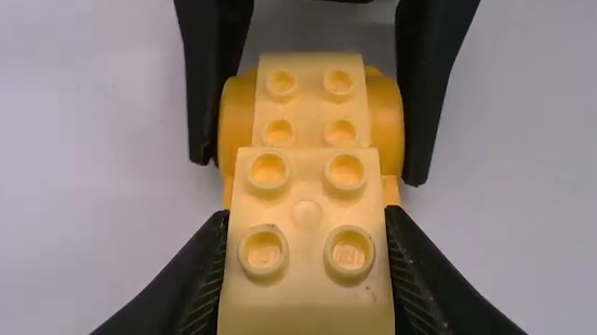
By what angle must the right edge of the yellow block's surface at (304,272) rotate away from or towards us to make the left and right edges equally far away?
turn it 2 deg away from us
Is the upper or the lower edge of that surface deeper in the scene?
upper
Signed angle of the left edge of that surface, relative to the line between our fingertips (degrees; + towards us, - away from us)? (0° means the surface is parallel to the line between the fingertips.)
-1
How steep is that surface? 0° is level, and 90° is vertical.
1 deg
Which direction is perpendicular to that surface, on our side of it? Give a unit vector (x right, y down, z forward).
[-0.05, -0.41, -0.91]
